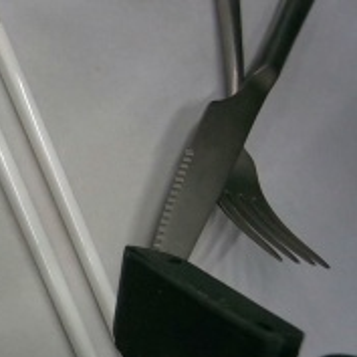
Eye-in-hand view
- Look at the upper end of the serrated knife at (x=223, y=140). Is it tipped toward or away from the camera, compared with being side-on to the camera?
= away from the camera
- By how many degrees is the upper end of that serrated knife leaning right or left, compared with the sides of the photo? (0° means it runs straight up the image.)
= 30 degrees right
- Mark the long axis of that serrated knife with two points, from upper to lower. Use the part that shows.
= (x=304, y=0) and (x=160, y=251)
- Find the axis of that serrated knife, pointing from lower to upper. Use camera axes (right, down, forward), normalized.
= x=0.33, y=-0.66, z=0.67
